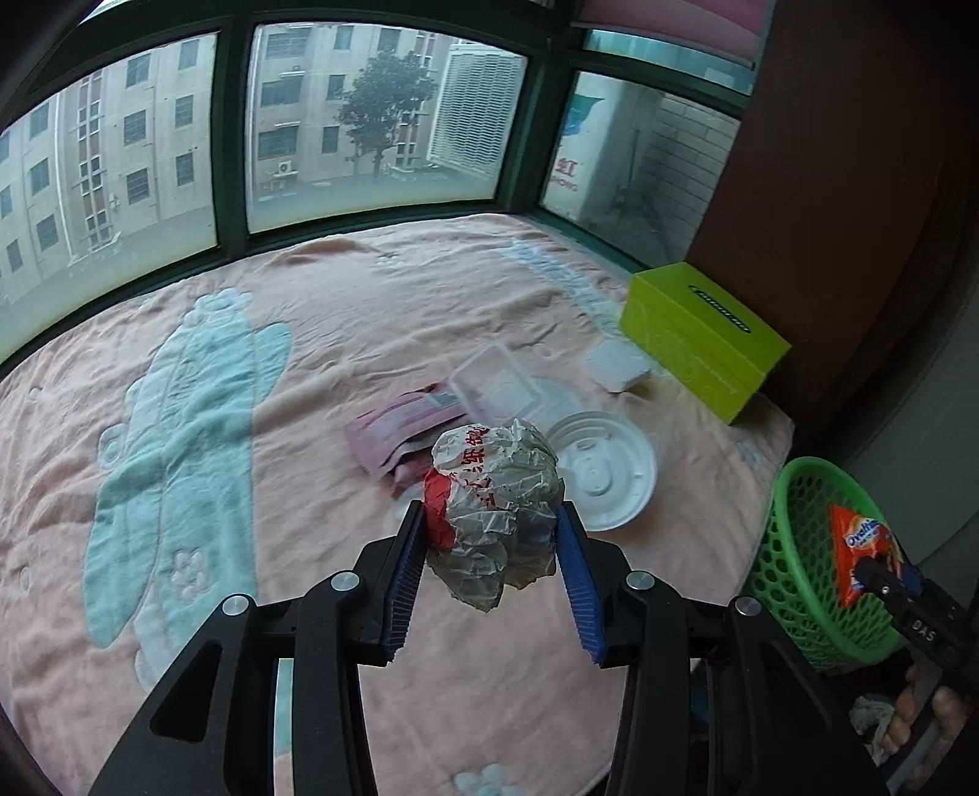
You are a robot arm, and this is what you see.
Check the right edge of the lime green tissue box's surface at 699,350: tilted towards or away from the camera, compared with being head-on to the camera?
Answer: Towards the camera.
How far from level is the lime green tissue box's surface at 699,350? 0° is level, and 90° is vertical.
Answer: 84°.
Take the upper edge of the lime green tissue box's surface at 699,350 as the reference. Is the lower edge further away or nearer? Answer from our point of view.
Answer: Further away.
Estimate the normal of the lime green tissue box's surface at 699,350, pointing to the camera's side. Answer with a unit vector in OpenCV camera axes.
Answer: (-0.82, 0.36, -0.44)
